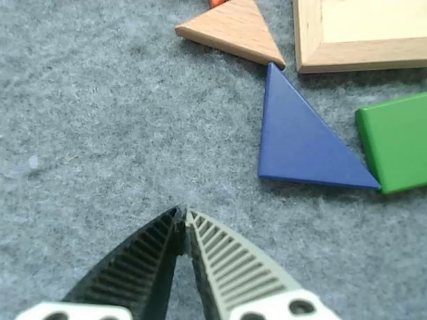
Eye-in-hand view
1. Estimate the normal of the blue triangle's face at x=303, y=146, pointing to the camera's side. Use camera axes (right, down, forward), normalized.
x=-0.03, y=-0.11, z=-0.99
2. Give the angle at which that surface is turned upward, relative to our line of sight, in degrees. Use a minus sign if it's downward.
9
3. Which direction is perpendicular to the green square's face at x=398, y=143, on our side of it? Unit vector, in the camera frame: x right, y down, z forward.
x=-0.09, y=-0.09, z=-0.99
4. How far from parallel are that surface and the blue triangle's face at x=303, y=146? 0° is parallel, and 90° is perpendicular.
3°.
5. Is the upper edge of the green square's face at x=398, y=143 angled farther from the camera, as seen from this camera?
Yep.
